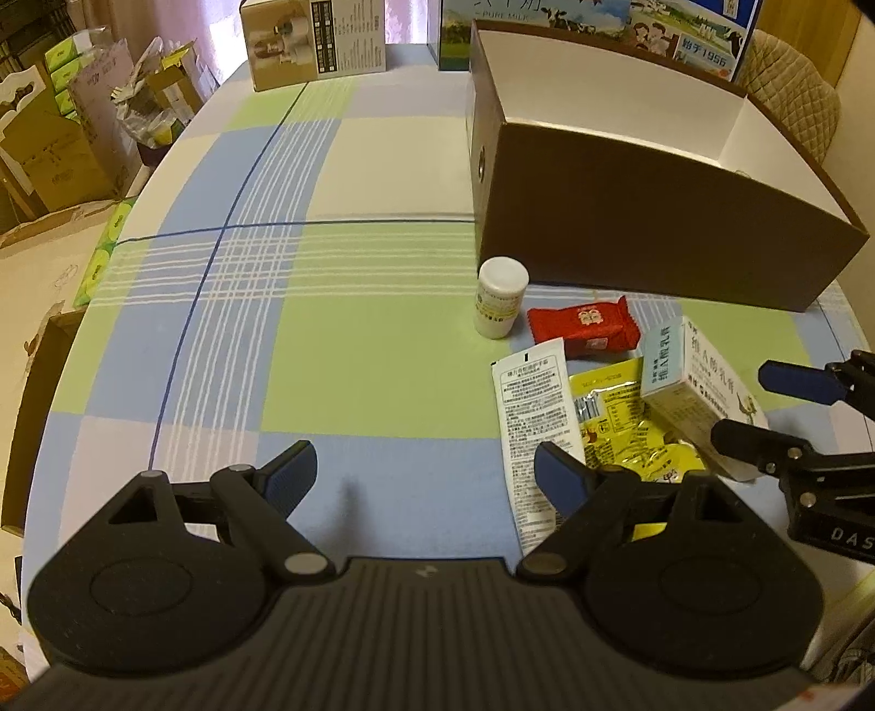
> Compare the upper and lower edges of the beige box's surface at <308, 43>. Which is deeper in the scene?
Lower.
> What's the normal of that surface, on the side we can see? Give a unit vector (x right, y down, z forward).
x=0.24, y=0.86, z=-0.46
